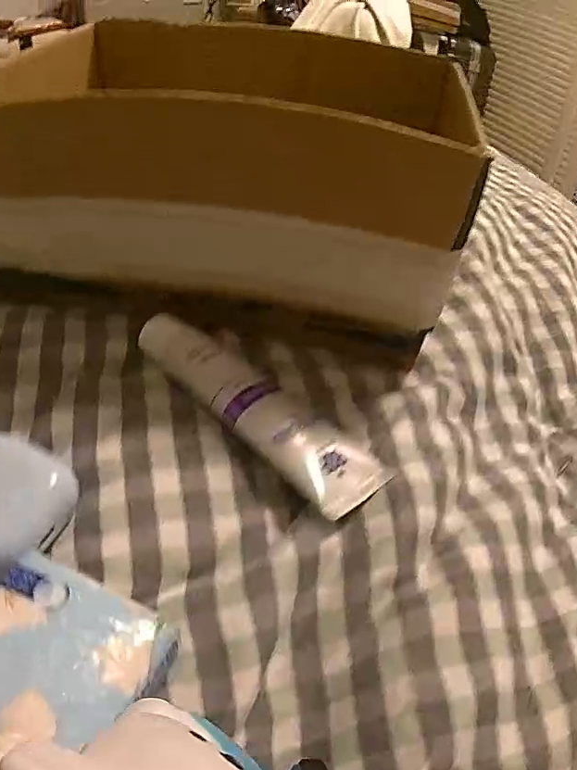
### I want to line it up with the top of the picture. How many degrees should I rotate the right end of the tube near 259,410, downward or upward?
turn it up by 39°

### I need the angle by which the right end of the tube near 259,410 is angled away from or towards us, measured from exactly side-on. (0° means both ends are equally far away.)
towards by 28°

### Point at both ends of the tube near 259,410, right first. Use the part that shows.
368,503 and 145,324

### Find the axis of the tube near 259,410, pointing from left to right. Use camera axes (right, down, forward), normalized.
(0.71, 0.55, -0.44)

